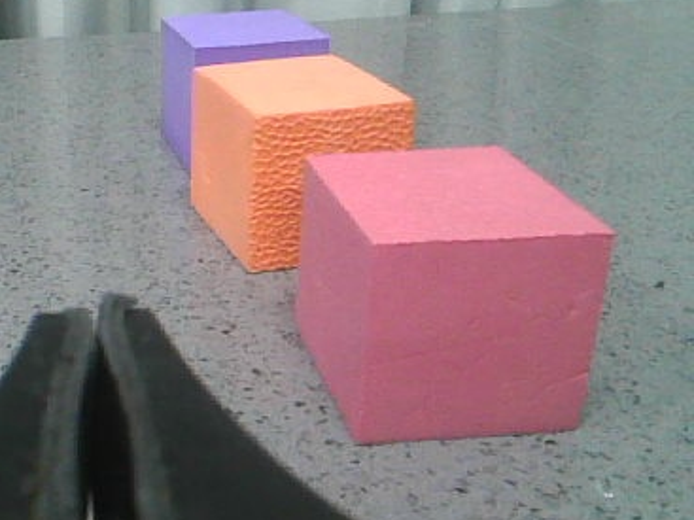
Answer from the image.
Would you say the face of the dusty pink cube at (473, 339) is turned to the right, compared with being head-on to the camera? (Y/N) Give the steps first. Normal (right, down, forward): (0.28, 0.46, -0.84)
Result: Y
